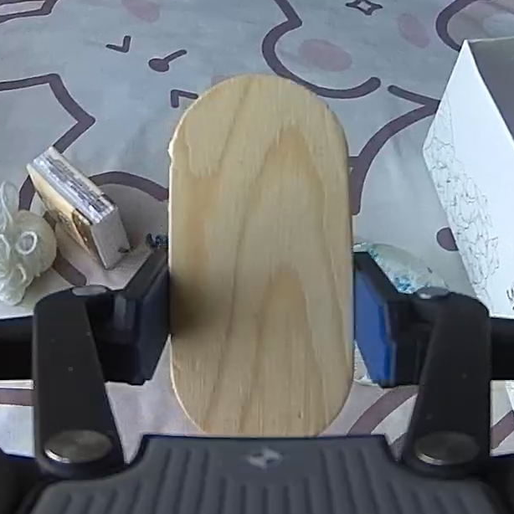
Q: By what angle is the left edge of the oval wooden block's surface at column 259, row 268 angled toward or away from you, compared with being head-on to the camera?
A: 0 degrees
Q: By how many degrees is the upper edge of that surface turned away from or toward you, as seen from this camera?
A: 1 degree toward me
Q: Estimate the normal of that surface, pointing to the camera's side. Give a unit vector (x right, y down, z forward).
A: (0.00, 0.00, -1.00)
